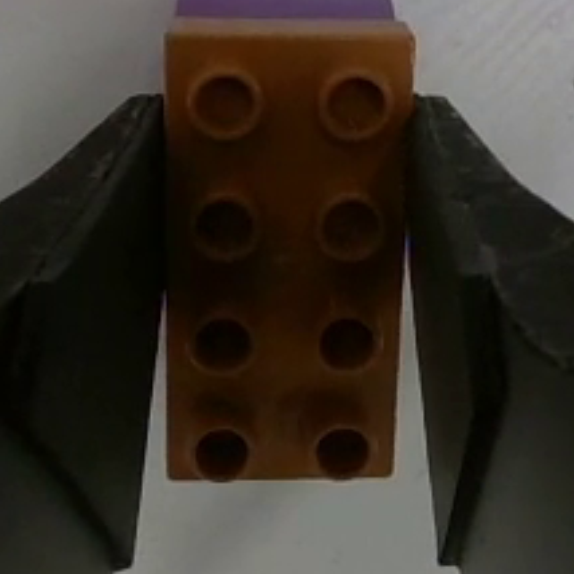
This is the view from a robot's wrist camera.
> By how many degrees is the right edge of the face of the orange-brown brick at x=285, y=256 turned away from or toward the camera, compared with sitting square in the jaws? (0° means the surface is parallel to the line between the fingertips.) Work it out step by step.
Normal (right, down, forward): (0.03, 0.36, -0.93)
Line between the fingertips: (1.00, 0.00, -0.04)
Result: away by 4 degrees
